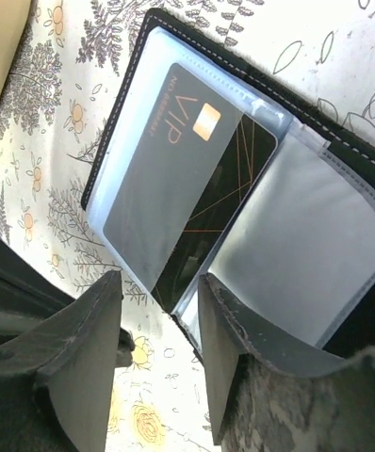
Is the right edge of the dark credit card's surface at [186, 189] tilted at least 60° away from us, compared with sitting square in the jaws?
no
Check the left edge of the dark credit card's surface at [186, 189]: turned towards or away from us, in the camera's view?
away from us
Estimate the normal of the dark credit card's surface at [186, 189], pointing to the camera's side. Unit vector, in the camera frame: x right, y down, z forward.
[-0.67, 0.11, -0.73]
